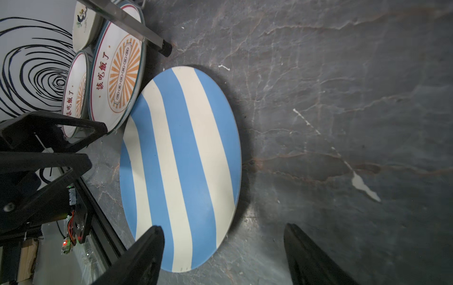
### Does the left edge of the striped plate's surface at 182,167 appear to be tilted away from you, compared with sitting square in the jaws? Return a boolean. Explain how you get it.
Normal (right, down, forward): (-0.55, -0.07, -0.83)
Line between the fingertips: (1.00, 0.00, 0.03)
Result: true

